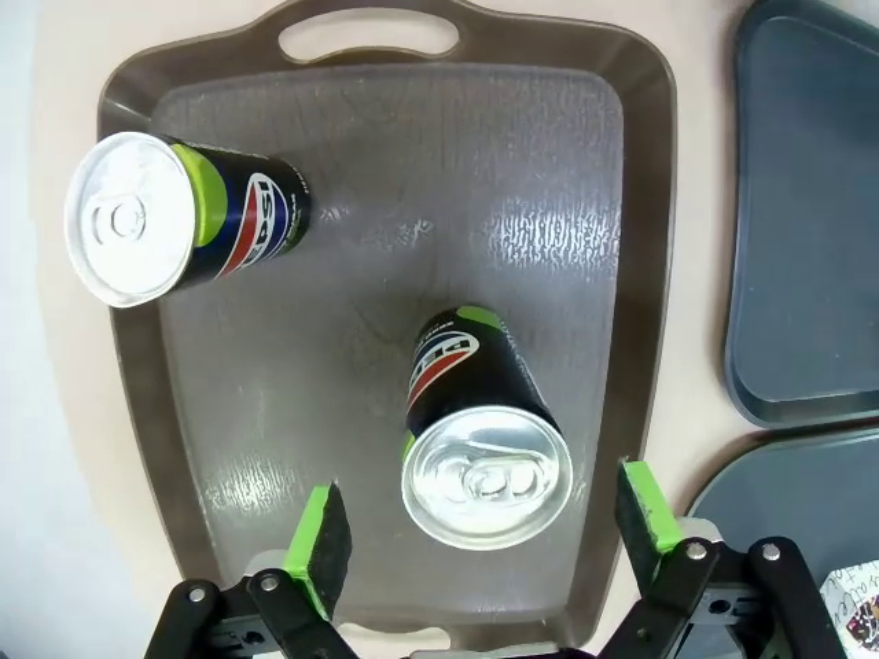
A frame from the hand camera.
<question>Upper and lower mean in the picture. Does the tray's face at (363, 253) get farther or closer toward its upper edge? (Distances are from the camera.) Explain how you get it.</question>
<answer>Normal (right, down, forward): (-0.02, 0.29, -0.96)
Result: closer</answer>
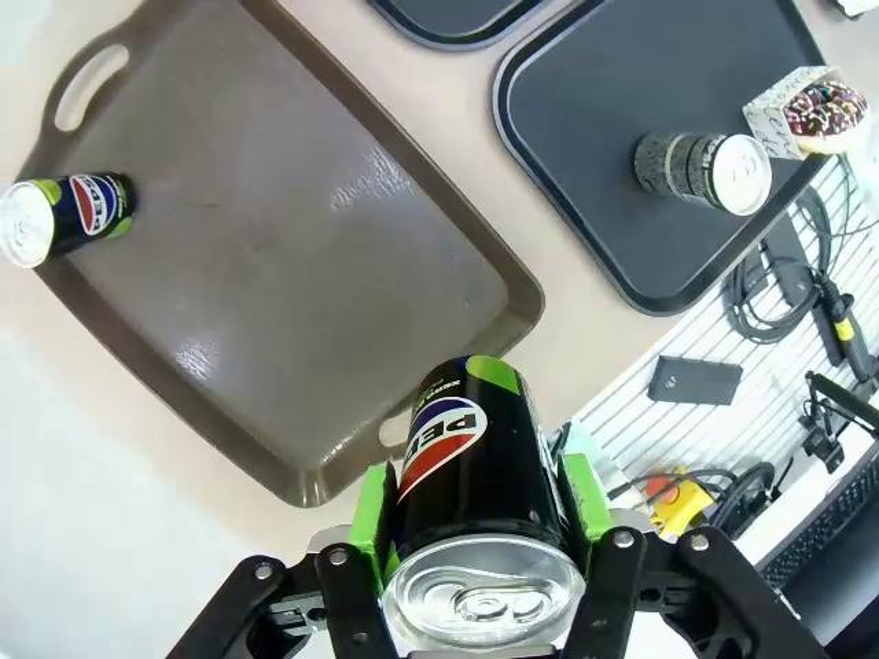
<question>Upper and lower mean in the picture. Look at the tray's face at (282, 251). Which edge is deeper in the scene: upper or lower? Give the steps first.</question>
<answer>Normal (right, down, forward): (0.12, 0.35, -0.93)
Result: lower</answer>
